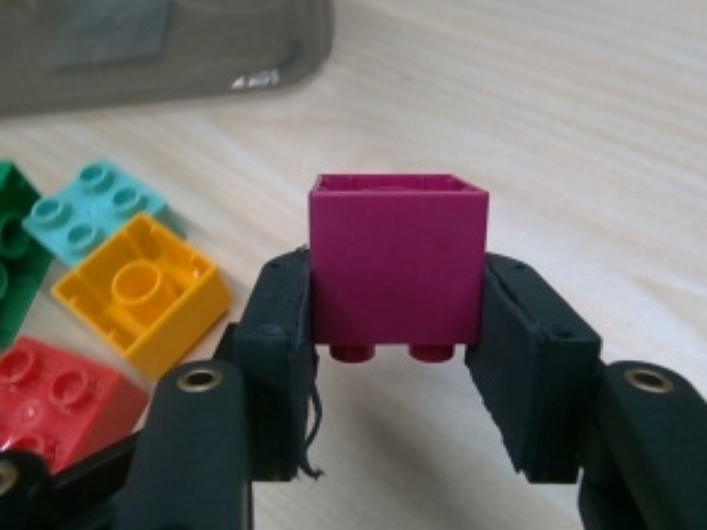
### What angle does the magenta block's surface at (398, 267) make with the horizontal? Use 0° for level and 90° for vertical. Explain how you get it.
Normal (right, down, forward): (-0.01, 0.23, -0.97)
Up: (-0.05, -0.53, -0.85)
Result: 45°

